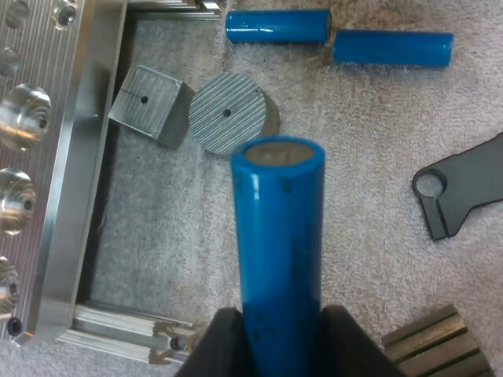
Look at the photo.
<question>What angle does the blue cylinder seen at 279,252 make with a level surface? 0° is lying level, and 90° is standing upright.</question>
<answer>34 degrees</answer>
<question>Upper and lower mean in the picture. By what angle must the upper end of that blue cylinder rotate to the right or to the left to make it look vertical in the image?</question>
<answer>turn it 2 degrees to the right</answer>
